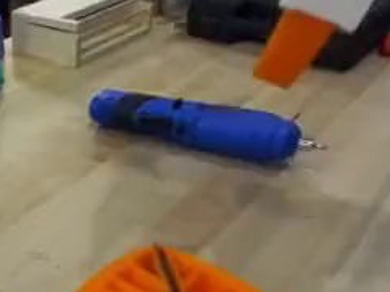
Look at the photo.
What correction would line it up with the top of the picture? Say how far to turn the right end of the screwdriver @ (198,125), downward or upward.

turn it upward by 11 degrees

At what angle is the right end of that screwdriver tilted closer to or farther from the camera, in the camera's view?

closer to the camera by 12 degrees

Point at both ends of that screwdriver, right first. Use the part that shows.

(317,149) and (90,104)

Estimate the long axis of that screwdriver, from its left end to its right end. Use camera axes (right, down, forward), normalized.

(0.95, 0.23, -0.20)

